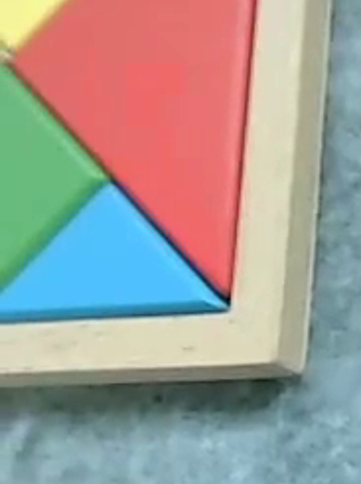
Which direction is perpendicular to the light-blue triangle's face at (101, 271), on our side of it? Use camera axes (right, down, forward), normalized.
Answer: (-0.58, -0.33, -0.75)
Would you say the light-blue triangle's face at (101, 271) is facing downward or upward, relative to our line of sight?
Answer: upward
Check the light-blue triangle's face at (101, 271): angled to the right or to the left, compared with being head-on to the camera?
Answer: to the left
